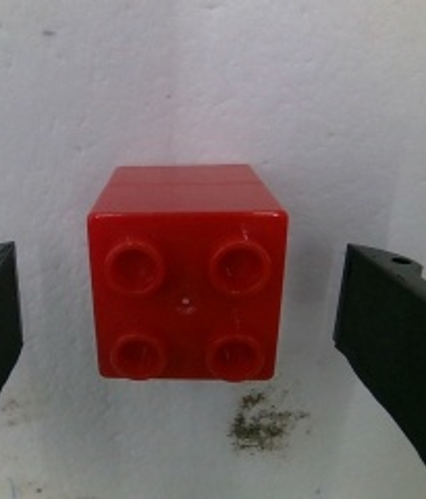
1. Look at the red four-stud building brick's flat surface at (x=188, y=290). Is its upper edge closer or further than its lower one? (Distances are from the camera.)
Closer.
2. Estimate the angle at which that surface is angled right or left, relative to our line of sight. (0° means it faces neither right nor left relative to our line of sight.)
Right by 3 degrees.
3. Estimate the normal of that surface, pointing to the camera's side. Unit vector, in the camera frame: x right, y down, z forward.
x=0.10, y=0.31, z=-0.95
